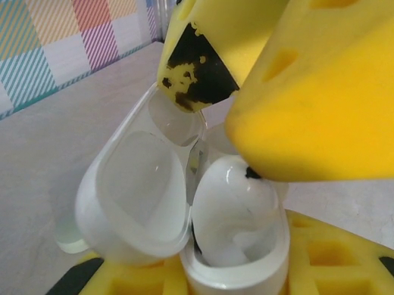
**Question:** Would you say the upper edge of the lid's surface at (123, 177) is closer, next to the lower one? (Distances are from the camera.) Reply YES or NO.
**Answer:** NO

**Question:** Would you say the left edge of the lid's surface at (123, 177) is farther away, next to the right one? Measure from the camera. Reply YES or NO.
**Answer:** NO

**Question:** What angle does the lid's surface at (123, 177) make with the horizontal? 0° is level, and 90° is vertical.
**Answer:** 46°

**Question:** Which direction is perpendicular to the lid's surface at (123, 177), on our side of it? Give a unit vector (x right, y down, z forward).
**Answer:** (0.69, -0.59, -0.43)

